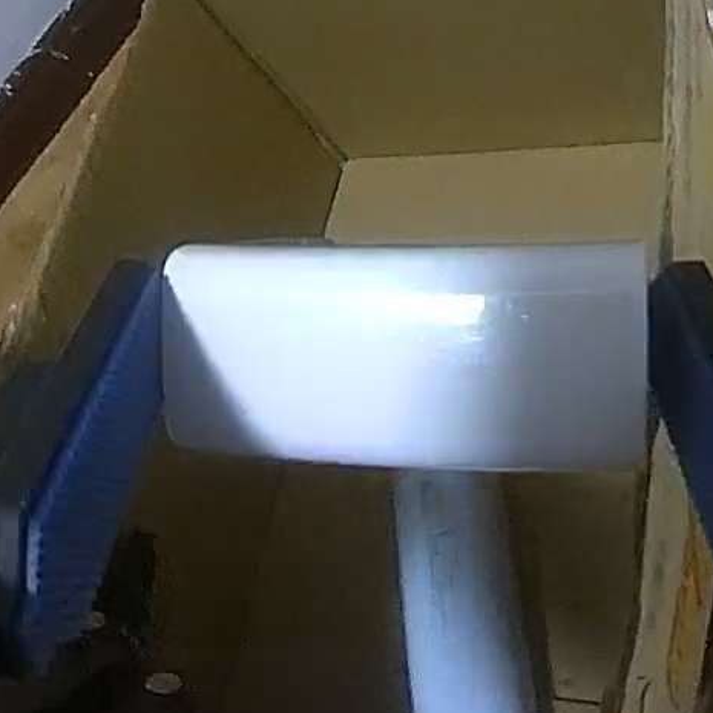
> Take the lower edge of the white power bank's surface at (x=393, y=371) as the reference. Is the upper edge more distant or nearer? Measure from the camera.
Nearer.
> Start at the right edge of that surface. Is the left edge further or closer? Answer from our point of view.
Further.
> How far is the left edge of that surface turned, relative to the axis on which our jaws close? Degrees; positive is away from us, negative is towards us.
13
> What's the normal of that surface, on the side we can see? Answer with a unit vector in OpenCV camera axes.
[-0.27, 0.29, -0.92]
